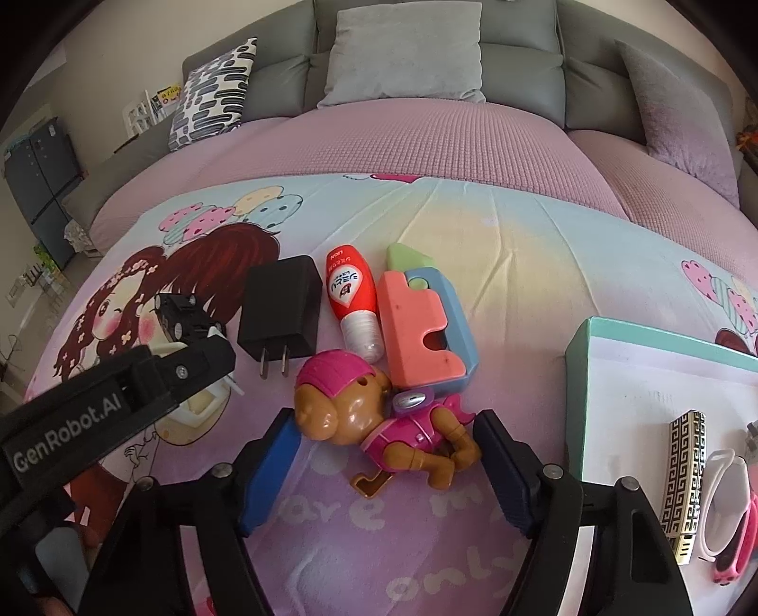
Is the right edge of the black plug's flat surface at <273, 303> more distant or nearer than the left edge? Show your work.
Normal (right, down, forward): x=-0.11, y=-0.52, z=-0.84
Result: nearer

